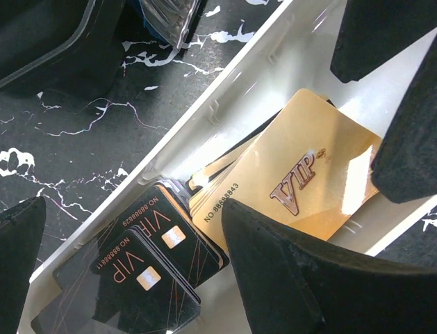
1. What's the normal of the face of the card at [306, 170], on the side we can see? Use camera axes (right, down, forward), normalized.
x=-0.01, y=-0.03, z=-1.00
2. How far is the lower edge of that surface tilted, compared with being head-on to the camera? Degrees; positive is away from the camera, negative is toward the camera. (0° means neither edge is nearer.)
-1
